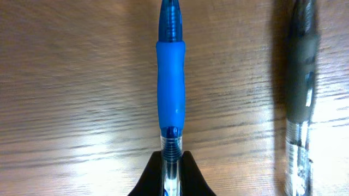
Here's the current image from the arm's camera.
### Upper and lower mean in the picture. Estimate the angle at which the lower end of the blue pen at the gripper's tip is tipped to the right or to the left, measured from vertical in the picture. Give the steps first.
Ends: lower (171,195); upper (170,0)
Result: 0 degrees

